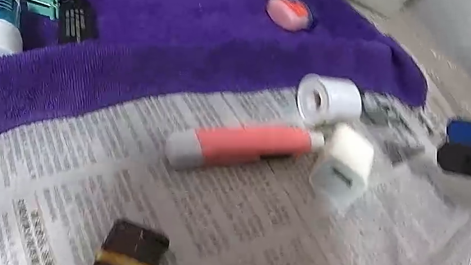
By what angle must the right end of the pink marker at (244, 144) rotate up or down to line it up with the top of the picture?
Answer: Turn it 5 degrees down
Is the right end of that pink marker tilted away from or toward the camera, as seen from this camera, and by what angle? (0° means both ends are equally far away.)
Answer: 29 degrees away
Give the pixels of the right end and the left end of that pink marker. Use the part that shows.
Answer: (323, 138) and (165, 152)
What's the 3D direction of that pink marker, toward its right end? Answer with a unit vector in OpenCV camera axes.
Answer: (0.90, -0.08, 0.43)
